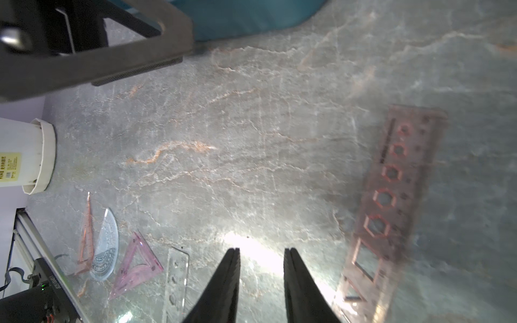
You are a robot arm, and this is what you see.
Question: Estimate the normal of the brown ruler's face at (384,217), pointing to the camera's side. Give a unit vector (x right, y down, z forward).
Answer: [-0.44, -0.06, -0.89]

